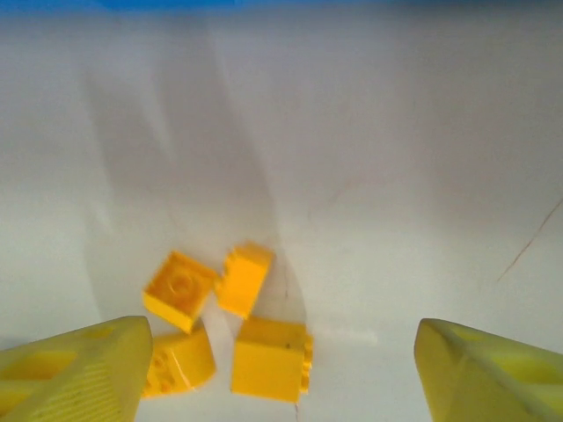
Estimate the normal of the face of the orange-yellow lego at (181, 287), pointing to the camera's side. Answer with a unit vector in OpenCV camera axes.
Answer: [0.30, -0.53, -0.79]
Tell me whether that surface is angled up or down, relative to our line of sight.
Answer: Up
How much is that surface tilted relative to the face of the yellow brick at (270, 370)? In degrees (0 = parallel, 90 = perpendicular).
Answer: 47°
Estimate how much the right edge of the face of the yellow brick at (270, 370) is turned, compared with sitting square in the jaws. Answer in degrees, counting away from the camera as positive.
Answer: -5
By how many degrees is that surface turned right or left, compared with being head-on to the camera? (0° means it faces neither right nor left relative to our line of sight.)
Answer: 8° left
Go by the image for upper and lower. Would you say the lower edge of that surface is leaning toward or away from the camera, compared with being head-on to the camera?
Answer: Away
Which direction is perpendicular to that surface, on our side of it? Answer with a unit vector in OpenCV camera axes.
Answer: [-0.08, 0.14, -0.99]
